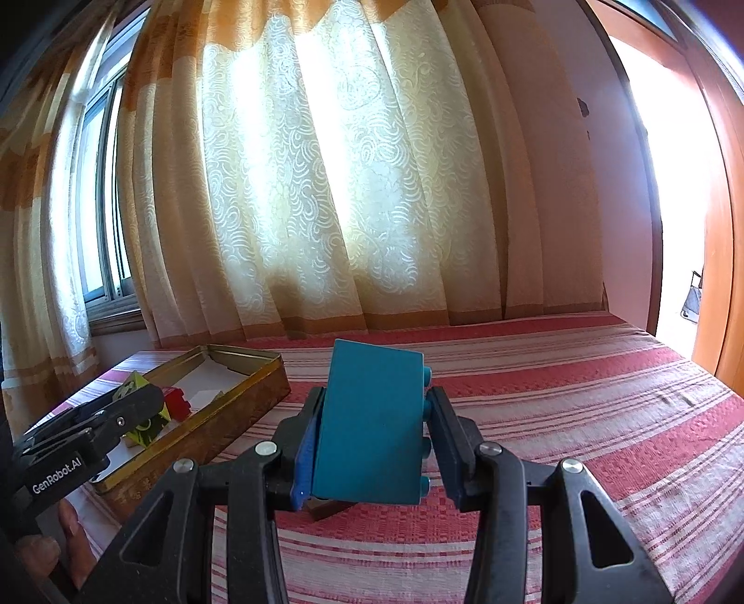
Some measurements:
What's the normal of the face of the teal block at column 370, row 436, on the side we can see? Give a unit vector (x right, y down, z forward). (0.11, -0.59, -0.80)
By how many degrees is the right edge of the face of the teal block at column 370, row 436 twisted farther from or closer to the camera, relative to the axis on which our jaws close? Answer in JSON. {"direction": "farther", "degrees": 7}
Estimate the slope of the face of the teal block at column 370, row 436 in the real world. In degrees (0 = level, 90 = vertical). 42 degrees.
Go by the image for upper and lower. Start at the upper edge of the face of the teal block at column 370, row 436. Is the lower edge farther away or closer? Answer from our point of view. Closer.
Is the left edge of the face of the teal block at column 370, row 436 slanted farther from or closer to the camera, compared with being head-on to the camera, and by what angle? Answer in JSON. {"direction": "closer", "degrees": 6}
